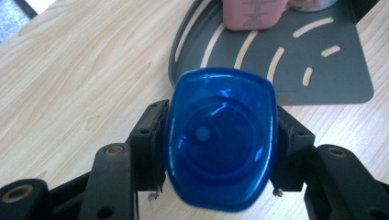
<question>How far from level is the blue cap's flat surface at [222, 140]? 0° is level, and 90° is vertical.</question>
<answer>4°</answer>
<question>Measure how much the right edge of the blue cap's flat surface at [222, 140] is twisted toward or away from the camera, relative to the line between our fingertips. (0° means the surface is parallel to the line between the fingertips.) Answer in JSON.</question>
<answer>{"direction": "toward", "degrees": 5}</answer>
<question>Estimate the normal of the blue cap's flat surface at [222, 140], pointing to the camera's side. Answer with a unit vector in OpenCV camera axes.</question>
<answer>(-0.09, -0.21, -0.97)</answer>
